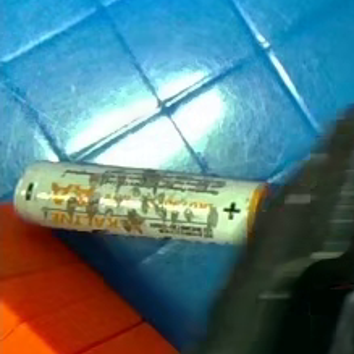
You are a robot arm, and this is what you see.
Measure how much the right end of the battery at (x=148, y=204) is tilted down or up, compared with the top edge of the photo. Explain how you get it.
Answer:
Ends: right (x=261, y=218); left (x=16, y=188)
Result: 7° down
